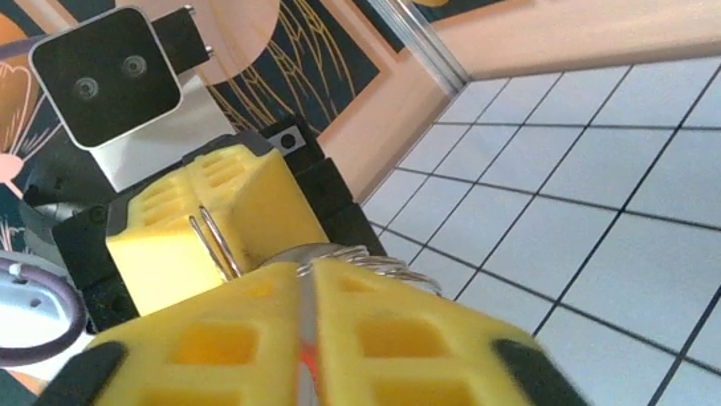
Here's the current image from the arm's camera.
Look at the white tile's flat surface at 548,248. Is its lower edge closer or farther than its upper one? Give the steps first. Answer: Normal (right, down, forward): [-0.63, -0.66, -0.40]
Result: Closer.
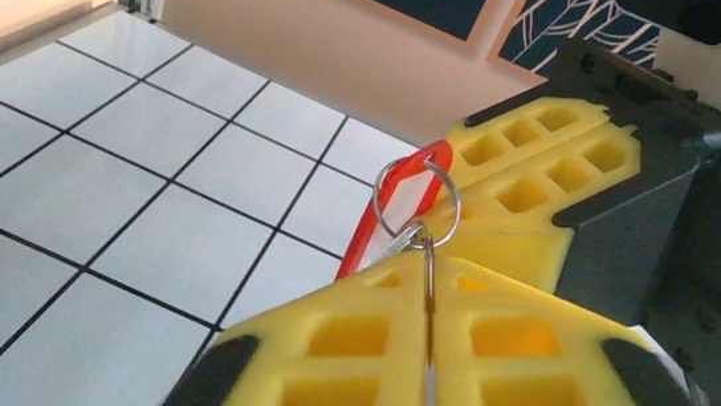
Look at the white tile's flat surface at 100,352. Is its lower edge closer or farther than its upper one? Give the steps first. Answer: Normal (right, down, forward): [0.30, -0.66, -0.69]
Result: Closer.
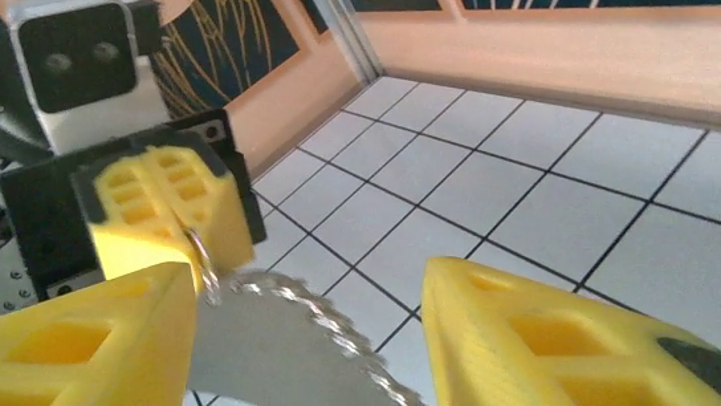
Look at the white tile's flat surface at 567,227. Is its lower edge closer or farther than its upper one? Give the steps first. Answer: Normal (right, down, forward): [-0.43, -0.70, -0.57]
Result: Closer.
